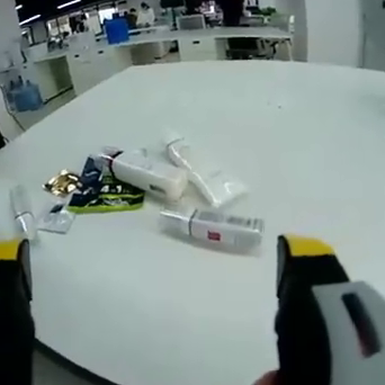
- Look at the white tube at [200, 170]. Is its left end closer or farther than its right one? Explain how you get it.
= Ends: left [164, 137]; right [236, 203]
Axis, right to left (right, down, forward): x=-0.57, y=-0.60, z=0.55
Result: Farther.
